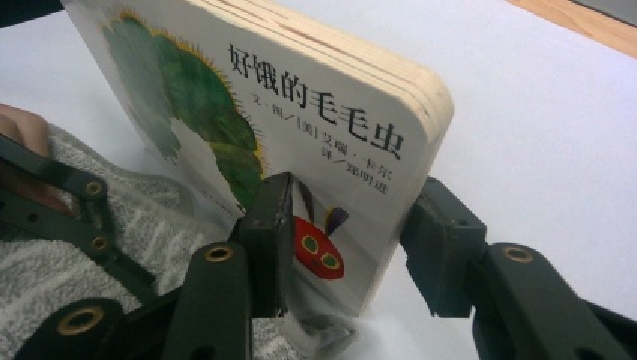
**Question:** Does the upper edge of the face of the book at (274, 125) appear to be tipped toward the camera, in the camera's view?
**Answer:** yes

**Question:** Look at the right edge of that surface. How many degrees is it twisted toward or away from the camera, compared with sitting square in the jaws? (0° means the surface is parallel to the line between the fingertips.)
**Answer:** 38° toward

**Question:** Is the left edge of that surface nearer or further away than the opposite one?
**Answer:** further away

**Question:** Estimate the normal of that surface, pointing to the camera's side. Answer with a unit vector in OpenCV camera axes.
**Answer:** (-0.62, 0.56, -0.56)

